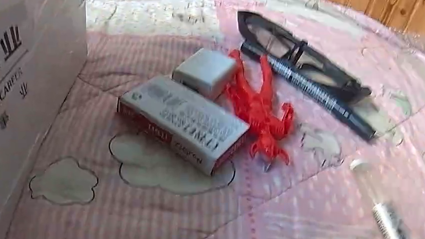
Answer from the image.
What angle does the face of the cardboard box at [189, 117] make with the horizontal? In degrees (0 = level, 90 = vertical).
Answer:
2°
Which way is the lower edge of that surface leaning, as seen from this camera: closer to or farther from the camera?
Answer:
closer
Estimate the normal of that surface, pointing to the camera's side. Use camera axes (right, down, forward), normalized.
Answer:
x=0.21, y=-0.72, z=-0.66
